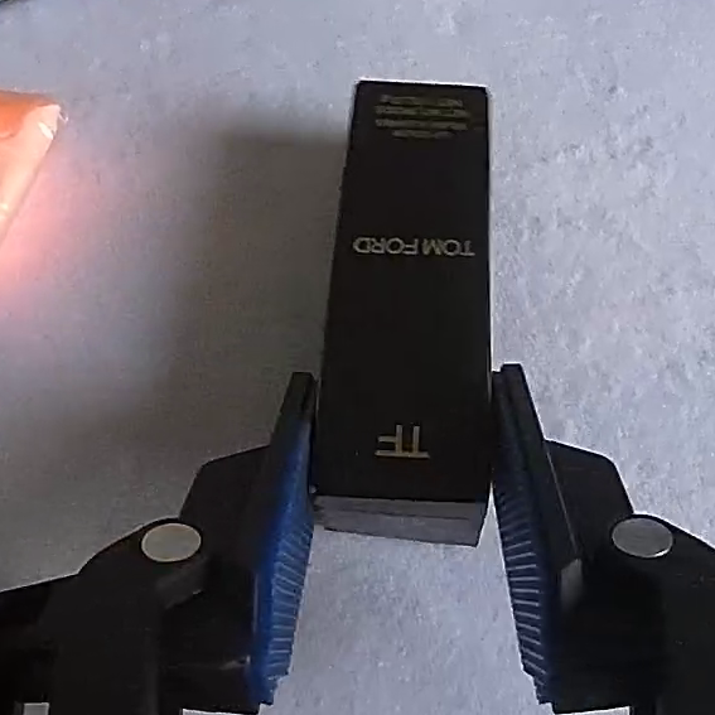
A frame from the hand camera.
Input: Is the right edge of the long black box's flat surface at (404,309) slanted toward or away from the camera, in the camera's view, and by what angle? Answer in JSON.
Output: {"direction": "none", "degrees": 0}
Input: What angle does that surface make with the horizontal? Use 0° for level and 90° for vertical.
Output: 1 deg
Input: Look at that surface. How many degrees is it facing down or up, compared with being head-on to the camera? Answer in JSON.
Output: {"direction": "up", "degrees": 27}
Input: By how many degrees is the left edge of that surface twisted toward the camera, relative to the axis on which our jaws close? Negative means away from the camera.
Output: 0
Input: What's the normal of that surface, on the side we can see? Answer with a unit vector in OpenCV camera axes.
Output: (-0.05, -0.40, -0.91)
